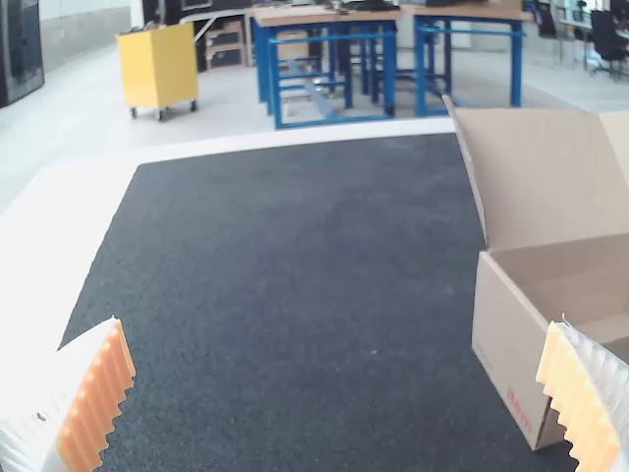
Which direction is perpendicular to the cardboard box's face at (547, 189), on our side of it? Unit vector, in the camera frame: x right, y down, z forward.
[0.02, -0.37, -0.93]
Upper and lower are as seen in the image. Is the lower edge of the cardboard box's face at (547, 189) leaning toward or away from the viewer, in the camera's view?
toward
